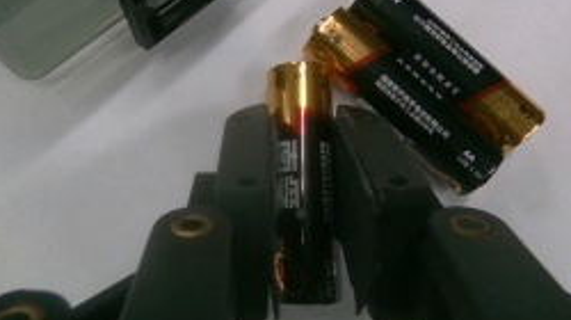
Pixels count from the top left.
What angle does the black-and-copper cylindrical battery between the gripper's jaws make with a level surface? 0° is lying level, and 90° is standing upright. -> 2 degrees
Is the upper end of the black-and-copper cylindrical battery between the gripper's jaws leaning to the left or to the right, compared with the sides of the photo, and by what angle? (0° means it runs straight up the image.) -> left by 4 degrees
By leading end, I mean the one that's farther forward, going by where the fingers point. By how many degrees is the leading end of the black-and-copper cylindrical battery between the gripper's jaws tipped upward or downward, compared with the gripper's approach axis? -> up by 61 degrees
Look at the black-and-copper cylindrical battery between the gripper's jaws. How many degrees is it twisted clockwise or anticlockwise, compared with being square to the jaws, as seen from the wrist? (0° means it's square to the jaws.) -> anticlockwise by 3 degrees
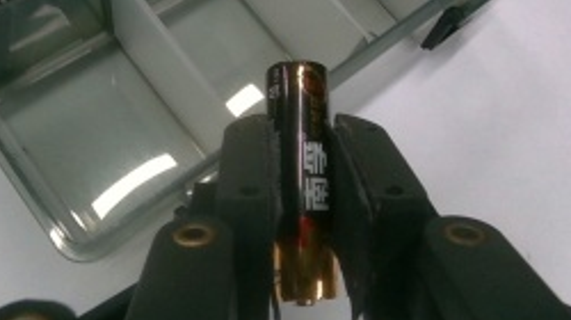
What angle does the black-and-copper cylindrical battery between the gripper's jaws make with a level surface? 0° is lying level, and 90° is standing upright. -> 1 degree
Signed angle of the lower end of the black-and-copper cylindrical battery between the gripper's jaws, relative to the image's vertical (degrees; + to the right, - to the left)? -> 2
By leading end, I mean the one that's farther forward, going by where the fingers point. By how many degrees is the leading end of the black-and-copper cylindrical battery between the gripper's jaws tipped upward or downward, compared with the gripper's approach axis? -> up by 53 degrees
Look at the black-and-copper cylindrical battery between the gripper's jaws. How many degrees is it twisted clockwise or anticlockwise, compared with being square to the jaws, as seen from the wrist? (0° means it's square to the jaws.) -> 0 degrees
